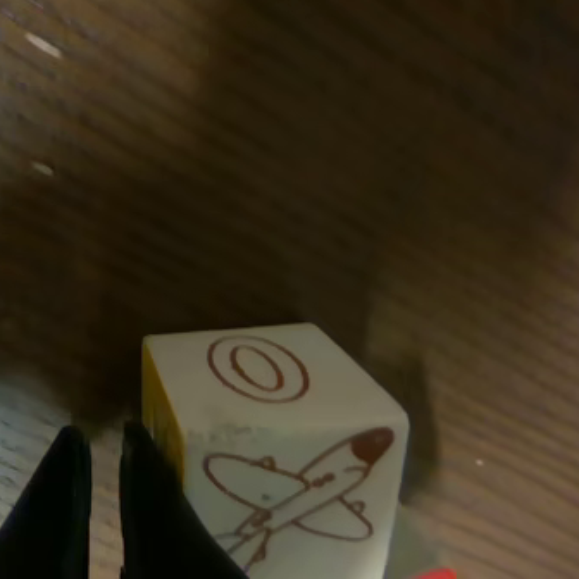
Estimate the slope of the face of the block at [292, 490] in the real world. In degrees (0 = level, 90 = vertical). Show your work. Normal (right, down, forward): x=0.42, y=0.35, z=-0.84
Up: x=0.40, y=0.35, z=-0.84
Result: 1°.
